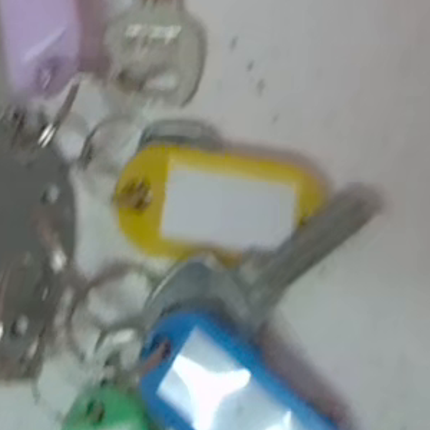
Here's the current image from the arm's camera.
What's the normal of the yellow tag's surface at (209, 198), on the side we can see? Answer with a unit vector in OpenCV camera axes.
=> (-0.26, 0.02, -0.97)
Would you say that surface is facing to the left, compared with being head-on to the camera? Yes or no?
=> Yes
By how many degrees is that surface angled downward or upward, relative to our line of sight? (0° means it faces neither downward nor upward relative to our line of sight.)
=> 0°
